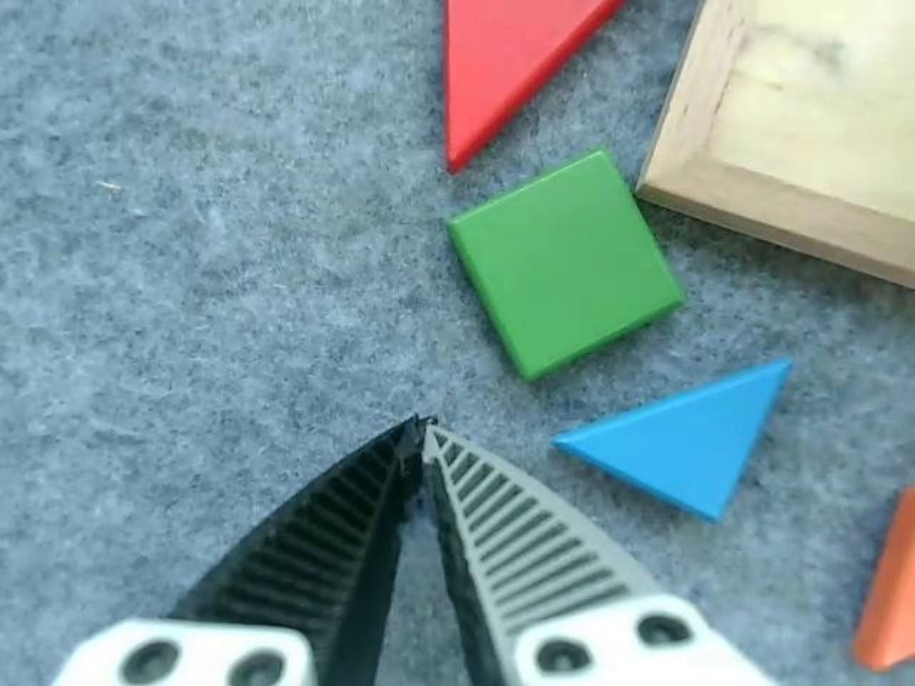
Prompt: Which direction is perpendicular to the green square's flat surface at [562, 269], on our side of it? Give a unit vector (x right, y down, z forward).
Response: [-0.04, -0.07, -1.00]

